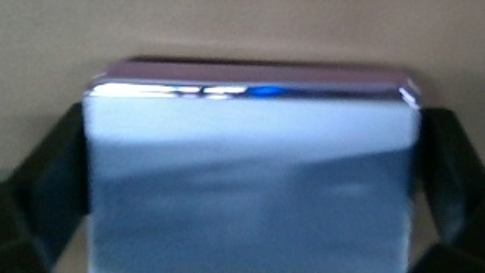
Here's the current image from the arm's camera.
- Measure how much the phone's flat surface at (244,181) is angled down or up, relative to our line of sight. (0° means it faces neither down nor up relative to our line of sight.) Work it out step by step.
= Normal (right, down, forward): [-0.09, 0.45, -0.89]
Result: 31 degrees down.
